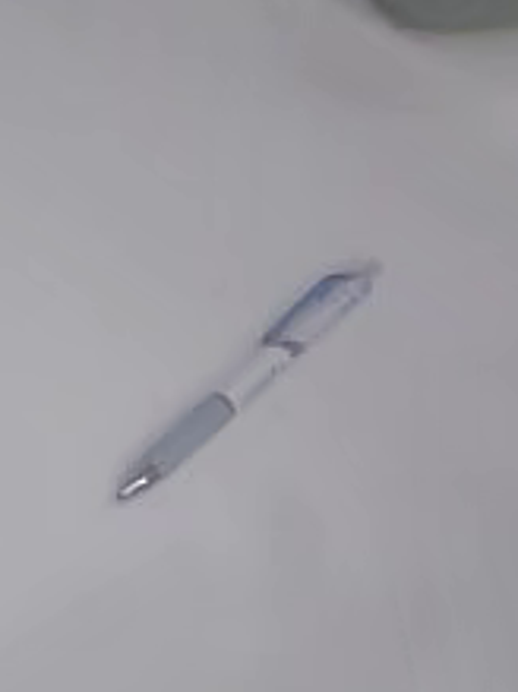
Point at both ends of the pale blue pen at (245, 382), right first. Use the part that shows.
(374, 260) and (121, 500)
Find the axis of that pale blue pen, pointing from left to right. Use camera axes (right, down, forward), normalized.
x=0.59, y=-0.56, z=0.58
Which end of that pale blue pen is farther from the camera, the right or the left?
the right end
